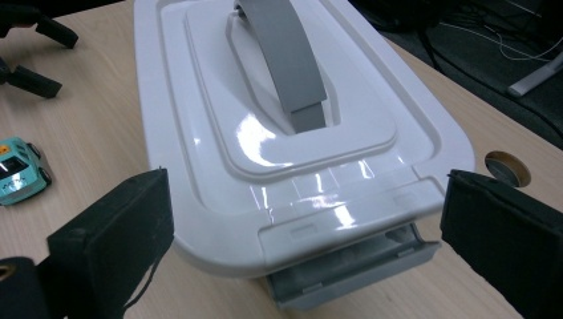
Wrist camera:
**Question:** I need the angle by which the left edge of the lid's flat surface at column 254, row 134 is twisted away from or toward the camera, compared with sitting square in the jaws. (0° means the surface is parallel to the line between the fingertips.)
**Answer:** 3° toward.

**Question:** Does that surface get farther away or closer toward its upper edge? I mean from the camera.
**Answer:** Farther away.

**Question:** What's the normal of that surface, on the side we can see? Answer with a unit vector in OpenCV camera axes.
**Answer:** (0.07, -0.57, -0.82)

